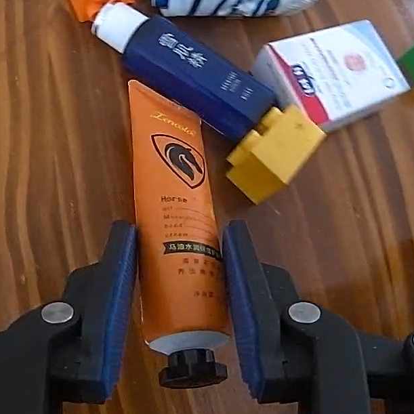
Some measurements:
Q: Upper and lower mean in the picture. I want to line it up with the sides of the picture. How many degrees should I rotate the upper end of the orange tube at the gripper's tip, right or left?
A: Turn it 6° right.
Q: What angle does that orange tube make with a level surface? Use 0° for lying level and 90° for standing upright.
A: 16°.
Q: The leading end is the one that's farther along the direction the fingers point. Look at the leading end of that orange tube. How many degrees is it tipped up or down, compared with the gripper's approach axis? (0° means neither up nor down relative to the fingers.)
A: 35° up.
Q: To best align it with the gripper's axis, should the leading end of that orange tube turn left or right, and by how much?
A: Turn it 6° right.
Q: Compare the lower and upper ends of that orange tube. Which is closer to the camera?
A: The lower end.
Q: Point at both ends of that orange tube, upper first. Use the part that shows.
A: x=159, y=77 and x=194, y=386
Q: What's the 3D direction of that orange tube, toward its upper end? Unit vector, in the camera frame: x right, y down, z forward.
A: x=-0.14, y=-0.87, z=0.47
